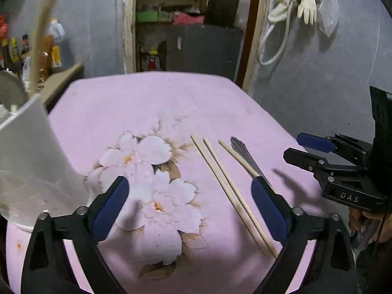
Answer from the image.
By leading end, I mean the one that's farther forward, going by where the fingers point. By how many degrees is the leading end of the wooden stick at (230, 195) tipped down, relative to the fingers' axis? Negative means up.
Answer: -28
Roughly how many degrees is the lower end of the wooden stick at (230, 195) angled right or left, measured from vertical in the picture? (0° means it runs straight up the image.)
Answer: right by 32°
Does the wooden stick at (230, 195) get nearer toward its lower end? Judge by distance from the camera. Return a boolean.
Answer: true
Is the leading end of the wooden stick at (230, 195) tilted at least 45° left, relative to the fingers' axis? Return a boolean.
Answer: false
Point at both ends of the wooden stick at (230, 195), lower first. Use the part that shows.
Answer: (267, 255) and (191, 134)
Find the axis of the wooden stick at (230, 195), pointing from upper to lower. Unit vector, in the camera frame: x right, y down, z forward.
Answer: (0.42, 0.68, -0.60)
